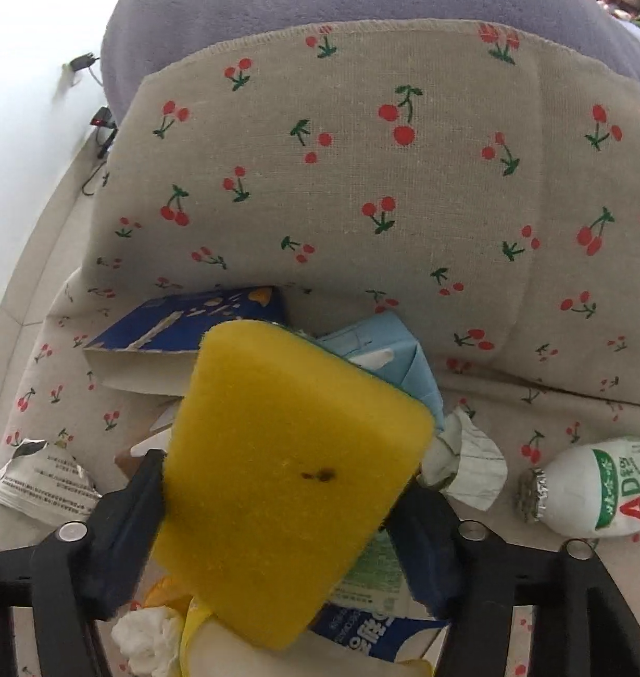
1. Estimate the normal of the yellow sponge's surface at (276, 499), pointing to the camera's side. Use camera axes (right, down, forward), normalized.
[-0.23, 0.06, -0.97]
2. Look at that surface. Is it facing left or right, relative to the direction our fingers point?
left
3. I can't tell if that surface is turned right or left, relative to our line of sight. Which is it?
left
